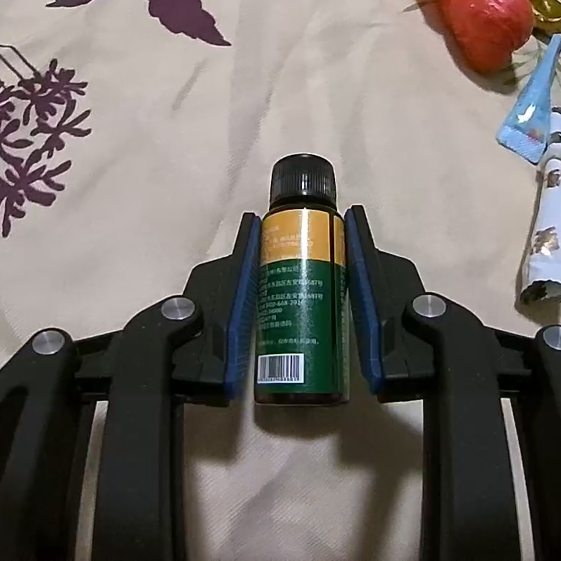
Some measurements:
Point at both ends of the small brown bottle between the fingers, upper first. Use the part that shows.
(307, 154) and (296, 406)
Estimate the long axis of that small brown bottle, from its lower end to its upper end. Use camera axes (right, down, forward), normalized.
[0.06, -0.95, 0.31]
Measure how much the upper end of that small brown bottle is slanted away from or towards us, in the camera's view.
20 deg away
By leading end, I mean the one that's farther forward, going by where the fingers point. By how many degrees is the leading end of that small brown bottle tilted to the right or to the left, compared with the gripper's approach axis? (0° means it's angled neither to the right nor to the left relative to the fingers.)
3 deg right
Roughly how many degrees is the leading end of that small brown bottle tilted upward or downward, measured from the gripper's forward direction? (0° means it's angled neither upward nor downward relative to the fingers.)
35 deg up
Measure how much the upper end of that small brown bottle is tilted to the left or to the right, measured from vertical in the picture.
3 deg right
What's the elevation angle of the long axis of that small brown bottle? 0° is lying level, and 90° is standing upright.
1 deg
